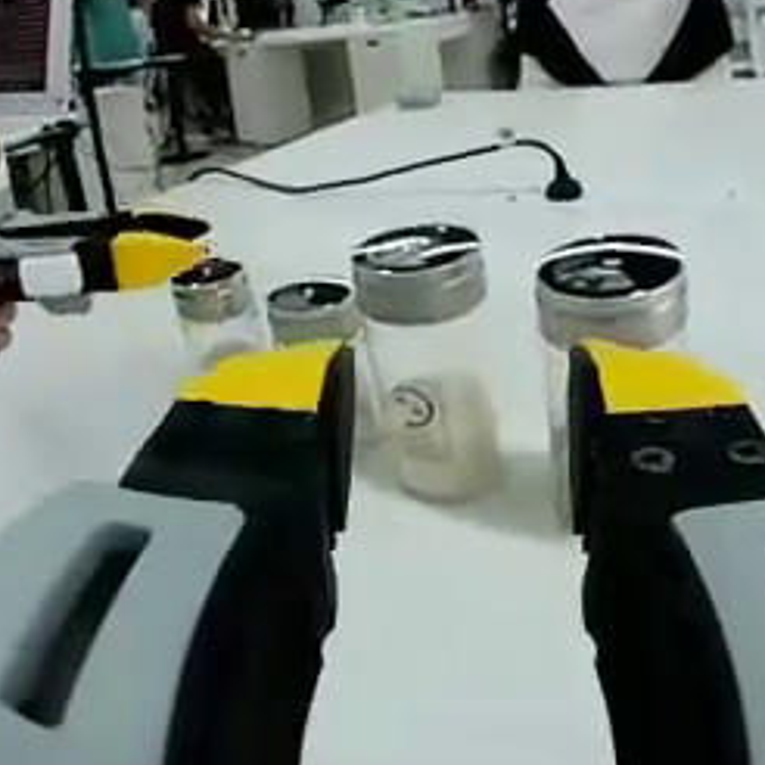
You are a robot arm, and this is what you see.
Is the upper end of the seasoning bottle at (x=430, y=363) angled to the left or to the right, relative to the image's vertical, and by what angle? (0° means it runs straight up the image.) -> left by 9 degrees
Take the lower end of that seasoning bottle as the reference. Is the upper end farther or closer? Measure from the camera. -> closer
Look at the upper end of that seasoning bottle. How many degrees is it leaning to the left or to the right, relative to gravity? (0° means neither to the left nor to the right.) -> right by 1 degree
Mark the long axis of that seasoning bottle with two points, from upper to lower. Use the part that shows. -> (x=410, y=226) and (x=452, y=499)
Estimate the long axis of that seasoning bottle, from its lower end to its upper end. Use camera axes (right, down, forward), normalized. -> [-0.14, -0.85, -0.51]
